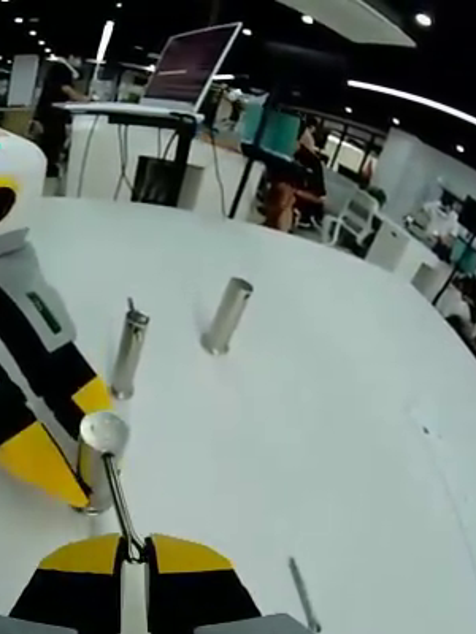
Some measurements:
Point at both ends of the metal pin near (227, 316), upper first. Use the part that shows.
(243, 279) and (210, 353)

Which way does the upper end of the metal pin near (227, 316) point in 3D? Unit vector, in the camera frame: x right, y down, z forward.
x=0.39, y=-0.79, z=-0.48

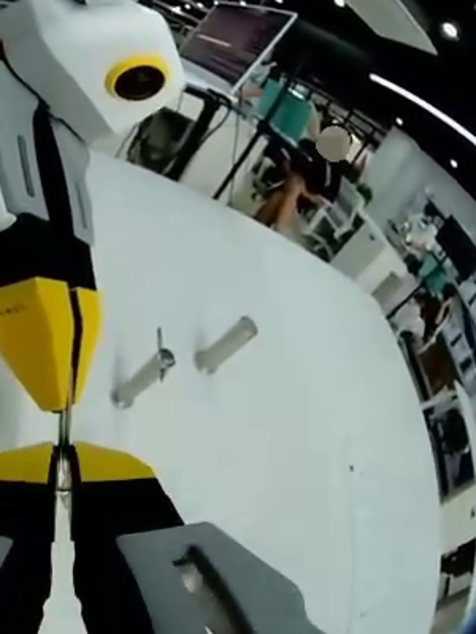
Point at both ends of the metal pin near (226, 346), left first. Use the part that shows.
(199, 369) and (253, 322)

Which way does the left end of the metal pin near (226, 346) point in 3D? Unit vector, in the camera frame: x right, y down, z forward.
x=-0.65, y=0.58, z=0.49

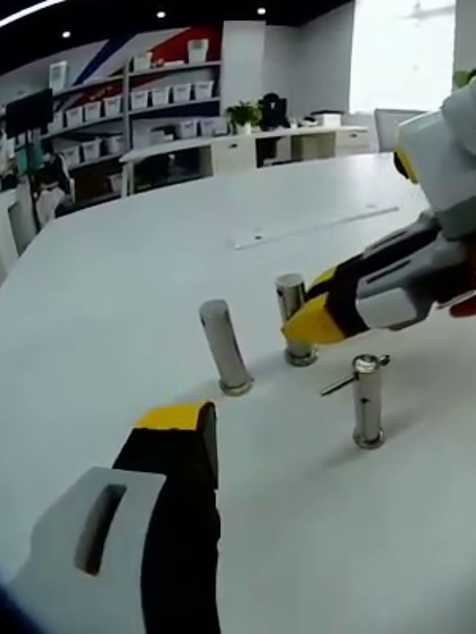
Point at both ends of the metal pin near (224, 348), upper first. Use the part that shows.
(210, 300) and (241, 395)

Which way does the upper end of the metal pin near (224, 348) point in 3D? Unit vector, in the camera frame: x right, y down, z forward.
x=-0.20, y=-0.83, z=-0.52

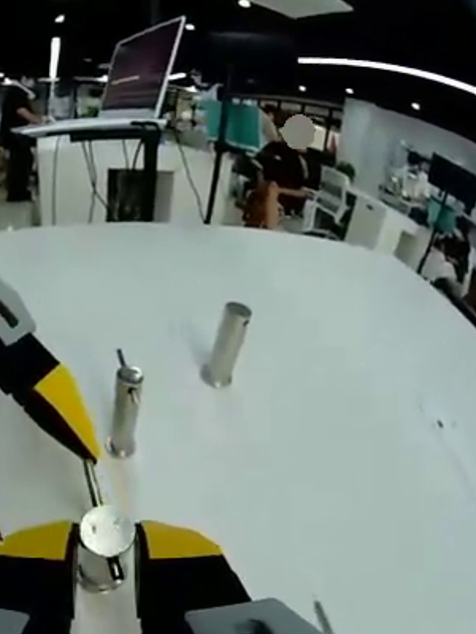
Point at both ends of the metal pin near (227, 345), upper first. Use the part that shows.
(239, 304) and (213, 386)

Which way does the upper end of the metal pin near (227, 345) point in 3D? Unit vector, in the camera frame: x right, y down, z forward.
x=0.26, y=-0.83, z=-0.49

